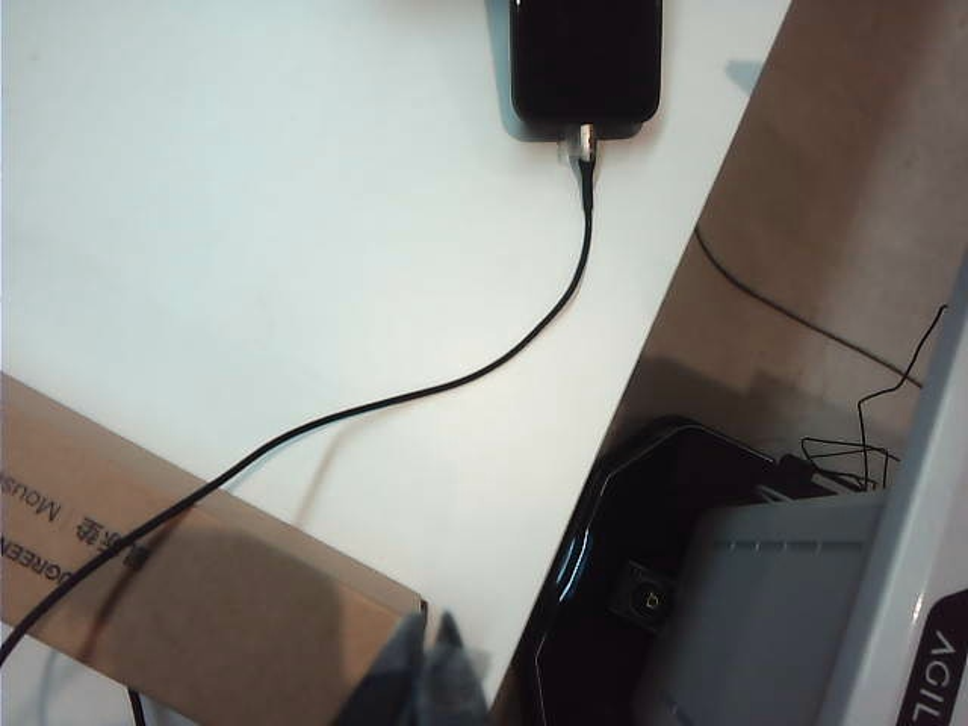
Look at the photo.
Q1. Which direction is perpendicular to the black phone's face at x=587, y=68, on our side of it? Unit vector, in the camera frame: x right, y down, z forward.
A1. (0.20, 0.15, -0.97)

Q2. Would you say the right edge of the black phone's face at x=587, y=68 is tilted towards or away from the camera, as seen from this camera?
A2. Away from the camera

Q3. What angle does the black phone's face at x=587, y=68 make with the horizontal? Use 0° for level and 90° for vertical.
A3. 19°

